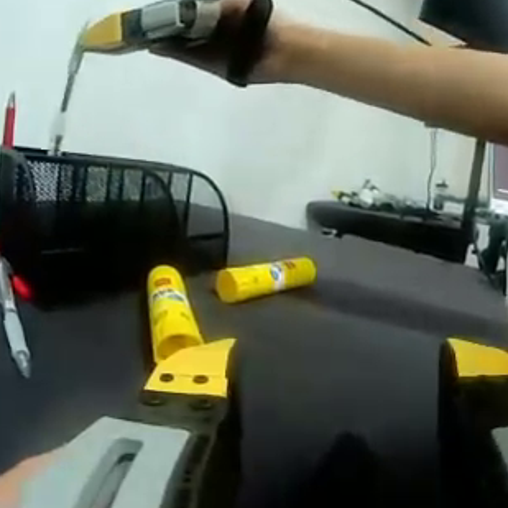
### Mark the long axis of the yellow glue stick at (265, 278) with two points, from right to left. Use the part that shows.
(315, 268) and (215, 288)

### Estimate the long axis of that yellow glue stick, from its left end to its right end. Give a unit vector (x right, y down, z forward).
[0.73, -0.10, 0.67]

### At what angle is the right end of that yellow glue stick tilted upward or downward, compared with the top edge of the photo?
Up by 12 degrees.

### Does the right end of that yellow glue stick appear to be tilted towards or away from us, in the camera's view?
Away.

